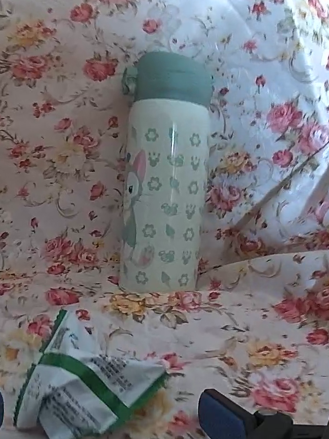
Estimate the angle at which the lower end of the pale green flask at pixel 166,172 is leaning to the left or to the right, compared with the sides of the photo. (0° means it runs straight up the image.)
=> left by 2°
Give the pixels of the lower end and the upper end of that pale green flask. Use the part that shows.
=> 159,295 and 169,51
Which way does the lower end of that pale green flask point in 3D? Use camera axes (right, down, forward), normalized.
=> (-0.07, 0.99, 0.11)
